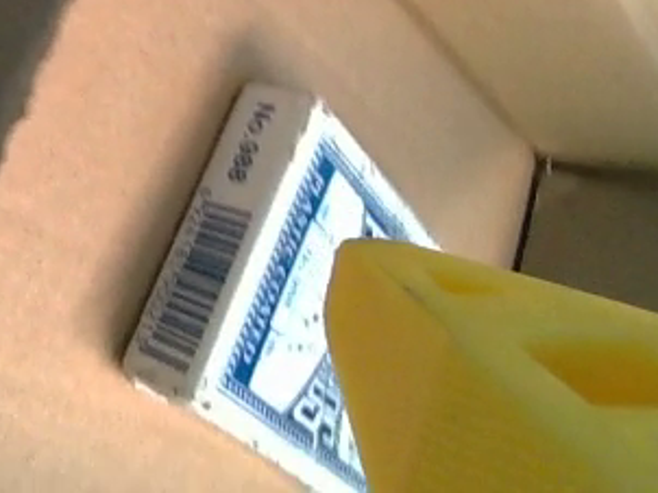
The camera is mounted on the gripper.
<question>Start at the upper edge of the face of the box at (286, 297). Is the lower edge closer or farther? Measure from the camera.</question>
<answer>Farther</answer>
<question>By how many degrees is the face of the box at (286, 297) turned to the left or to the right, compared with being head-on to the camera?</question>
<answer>57° right</answer>
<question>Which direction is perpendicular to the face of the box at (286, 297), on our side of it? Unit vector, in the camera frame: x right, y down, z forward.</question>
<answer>[0.83, 0.24, -0.50]</answer>
